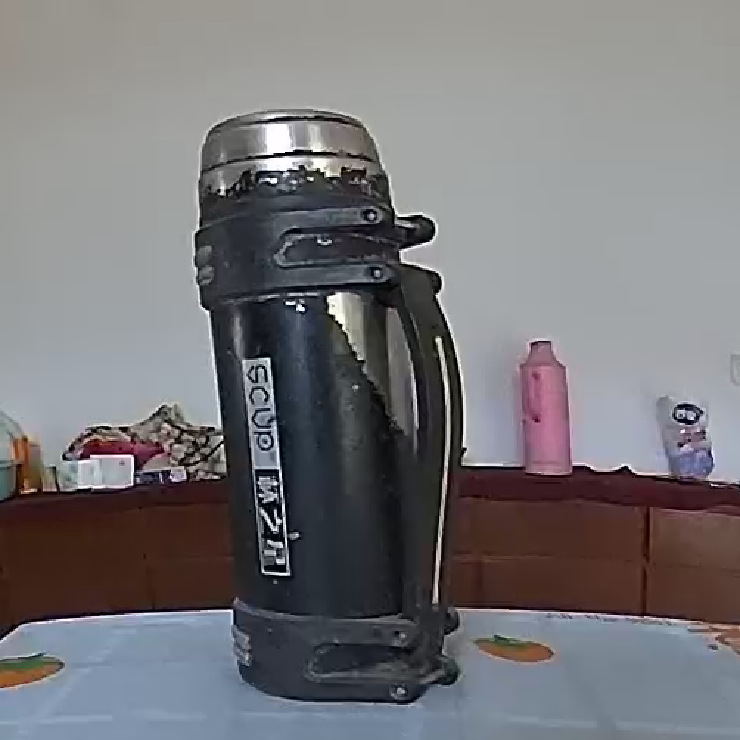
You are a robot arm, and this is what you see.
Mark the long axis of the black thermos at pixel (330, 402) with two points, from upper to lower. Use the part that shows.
(285, 109) and (356, 703)
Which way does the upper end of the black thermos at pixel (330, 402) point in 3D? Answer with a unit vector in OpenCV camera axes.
x=-0.08, y=-1.00, z=0.04
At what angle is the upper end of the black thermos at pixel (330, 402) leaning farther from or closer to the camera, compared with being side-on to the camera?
0°.
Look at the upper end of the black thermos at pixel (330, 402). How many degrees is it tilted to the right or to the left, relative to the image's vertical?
7° left.
